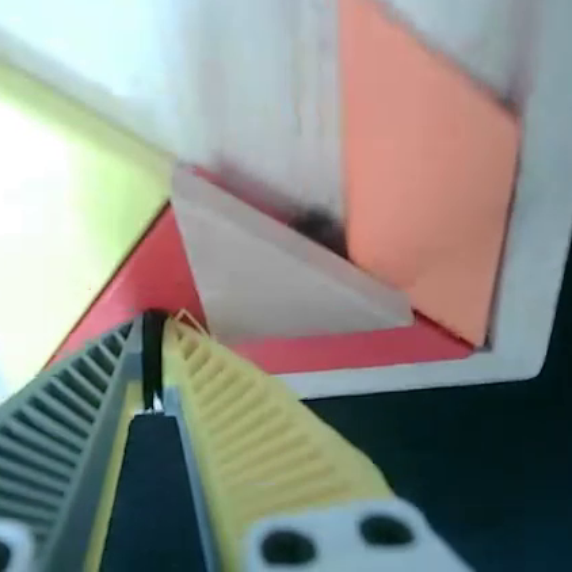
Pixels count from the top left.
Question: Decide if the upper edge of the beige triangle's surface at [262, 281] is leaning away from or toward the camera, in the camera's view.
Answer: toward the camera

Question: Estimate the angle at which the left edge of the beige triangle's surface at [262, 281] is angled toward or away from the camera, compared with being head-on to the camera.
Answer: 0°

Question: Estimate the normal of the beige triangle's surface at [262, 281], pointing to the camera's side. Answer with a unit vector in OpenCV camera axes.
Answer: (0.03, 0.67, -0.74)

